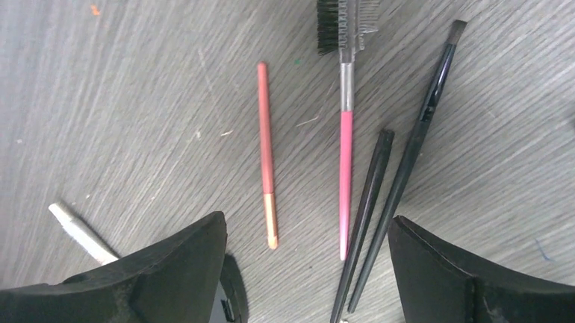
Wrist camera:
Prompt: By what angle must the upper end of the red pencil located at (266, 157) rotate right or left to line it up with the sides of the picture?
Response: Turn it right by 3 degrees.

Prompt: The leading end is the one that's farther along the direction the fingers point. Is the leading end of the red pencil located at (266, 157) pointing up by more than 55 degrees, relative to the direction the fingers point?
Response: Yes.

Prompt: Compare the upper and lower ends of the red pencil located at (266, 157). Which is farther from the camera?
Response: Lower.

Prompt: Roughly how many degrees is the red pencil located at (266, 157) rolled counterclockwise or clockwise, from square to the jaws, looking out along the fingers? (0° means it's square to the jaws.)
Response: 0 degrees.

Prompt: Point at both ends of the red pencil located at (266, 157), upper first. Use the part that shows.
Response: (261, 62) and (272, 249)

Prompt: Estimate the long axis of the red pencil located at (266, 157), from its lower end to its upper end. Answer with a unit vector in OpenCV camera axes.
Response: x=-0.03, y=-0.92, z=-0.38

